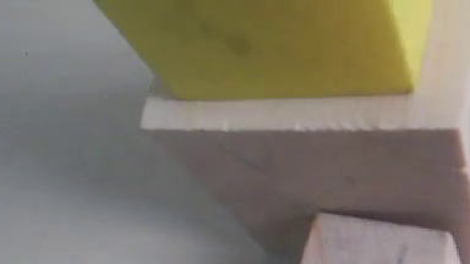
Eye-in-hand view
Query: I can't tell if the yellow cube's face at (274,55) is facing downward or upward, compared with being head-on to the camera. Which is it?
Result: Down
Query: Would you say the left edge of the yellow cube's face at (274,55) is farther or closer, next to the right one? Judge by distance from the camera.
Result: Farther
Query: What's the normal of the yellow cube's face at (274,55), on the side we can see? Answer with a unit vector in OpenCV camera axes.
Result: x=-0.30, y=0.81, z=-0.50
